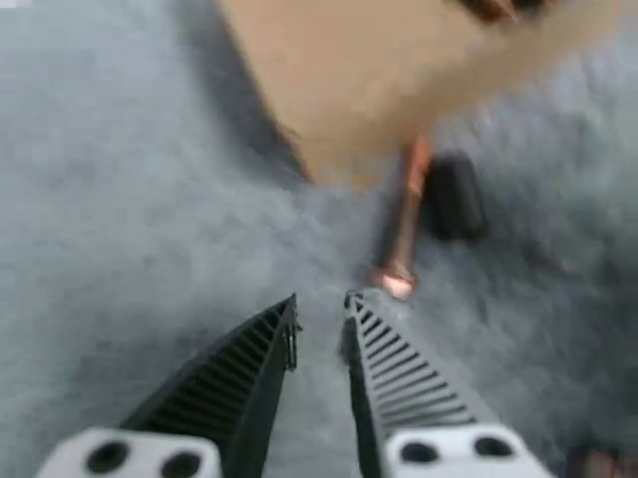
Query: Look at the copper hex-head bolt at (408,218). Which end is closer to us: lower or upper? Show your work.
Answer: Ends: upper (423,137); lower (393,297)
Axis, lower to upper (right, down, forward): x=0.24, y=-0.88, z=0.40
Result: Lower
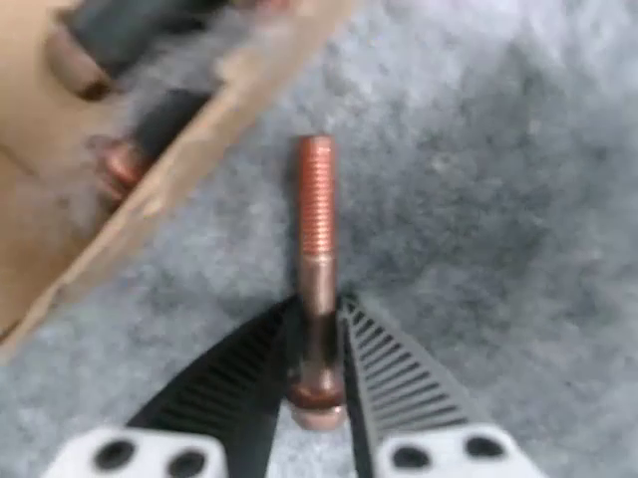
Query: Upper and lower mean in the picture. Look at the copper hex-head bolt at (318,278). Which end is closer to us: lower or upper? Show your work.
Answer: Ends: upper (317,135); lower (319,429)
Axis, lower to upper (right, down, forward): x=-0.01, y=-0.99, z=-0.15
Result: Upper
